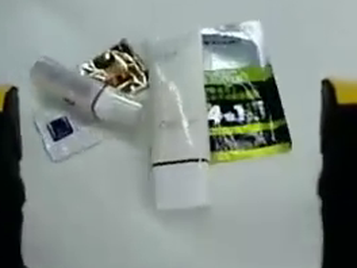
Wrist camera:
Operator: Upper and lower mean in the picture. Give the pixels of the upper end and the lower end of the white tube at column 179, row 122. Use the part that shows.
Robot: column 174, row 34 and column 183, row 208
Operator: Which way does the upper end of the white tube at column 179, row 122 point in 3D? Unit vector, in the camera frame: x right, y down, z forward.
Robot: x=-0.05, y=-0.90, z=0.44
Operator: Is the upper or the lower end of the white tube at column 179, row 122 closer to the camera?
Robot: lower
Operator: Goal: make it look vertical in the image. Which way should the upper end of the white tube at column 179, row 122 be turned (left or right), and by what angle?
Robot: turn it 3 degrees right
